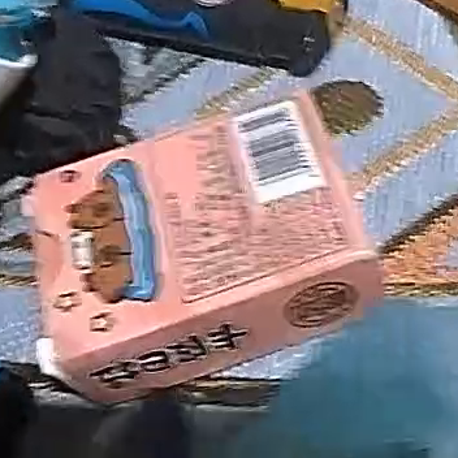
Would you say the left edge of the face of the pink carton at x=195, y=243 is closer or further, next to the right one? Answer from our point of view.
Further

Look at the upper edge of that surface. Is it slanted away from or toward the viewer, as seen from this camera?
Away from the viewer

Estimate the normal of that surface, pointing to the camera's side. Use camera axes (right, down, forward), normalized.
[-0.24, -0.53, -0.81]

